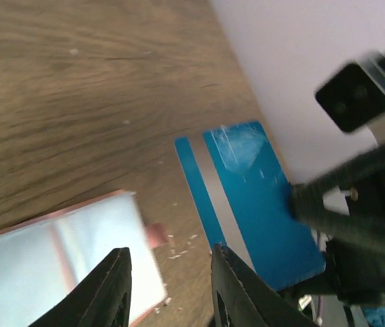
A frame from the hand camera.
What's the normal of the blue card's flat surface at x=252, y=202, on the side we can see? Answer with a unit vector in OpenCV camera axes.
[0.21, -0.35, -0.91]
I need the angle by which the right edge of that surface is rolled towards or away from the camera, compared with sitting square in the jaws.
8° away from the camera
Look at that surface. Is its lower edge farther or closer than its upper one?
closer
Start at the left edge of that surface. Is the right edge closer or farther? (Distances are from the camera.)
farther
